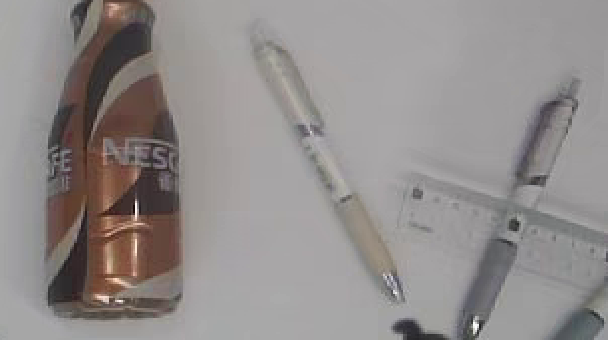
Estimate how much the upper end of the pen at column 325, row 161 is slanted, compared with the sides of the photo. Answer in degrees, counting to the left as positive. 27
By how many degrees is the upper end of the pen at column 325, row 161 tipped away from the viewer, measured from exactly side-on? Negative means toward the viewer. 3
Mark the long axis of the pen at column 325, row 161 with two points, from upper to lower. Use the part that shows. column 255, row 25 and column 398, row 302
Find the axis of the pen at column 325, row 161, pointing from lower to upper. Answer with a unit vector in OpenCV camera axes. [-0.45, -0.89, 0.05]
